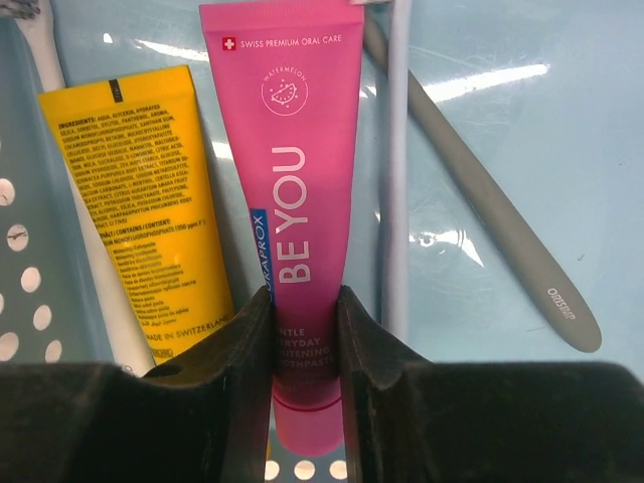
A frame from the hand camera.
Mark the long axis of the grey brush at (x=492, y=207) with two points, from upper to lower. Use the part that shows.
(x=402, y=79) and (x=592, y=351)
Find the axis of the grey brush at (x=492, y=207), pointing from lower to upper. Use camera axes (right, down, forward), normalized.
[-0.64, -0.71, -0.27]
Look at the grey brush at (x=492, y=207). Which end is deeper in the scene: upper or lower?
lower
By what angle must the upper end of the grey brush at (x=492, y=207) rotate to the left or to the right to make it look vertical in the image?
turn it 35 deg right
